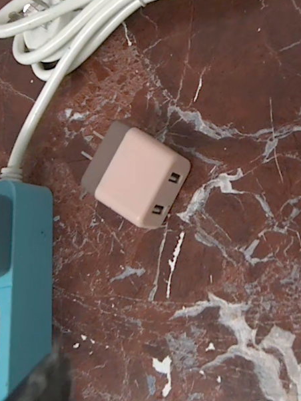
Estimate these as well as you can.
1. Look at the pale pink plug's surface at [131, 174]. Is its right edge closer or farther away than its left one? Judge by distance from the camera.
closer
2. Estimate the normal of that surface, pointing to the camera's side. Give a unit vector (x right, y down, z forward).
x=-0.46, y=-0.09, z=-0.89
